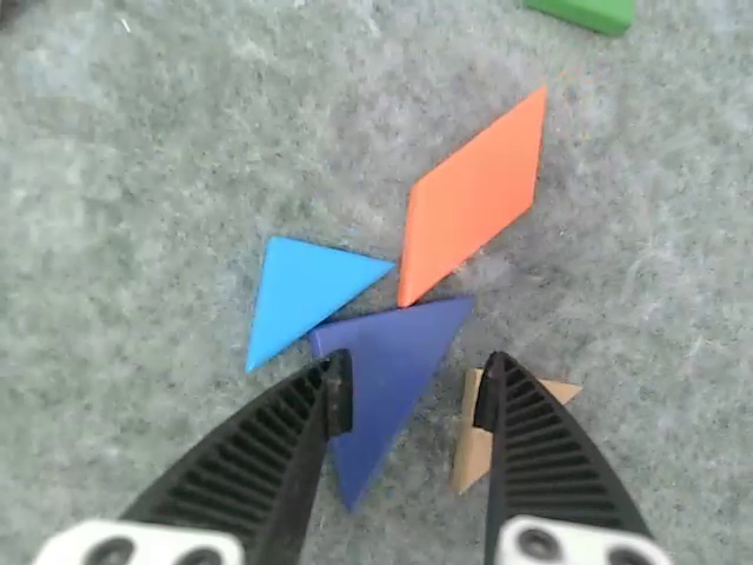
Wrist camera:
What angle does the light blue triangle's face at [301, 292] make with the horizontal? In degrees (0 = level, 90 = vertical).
1 degree
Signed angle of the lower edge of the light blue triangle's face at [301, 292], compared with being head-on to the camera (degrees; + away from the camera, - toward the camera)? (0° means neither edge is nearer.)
0
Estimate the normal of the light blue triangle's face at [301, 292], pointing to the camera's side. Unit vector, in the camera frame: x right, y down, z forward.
[0.27, -0.02, -0.96]
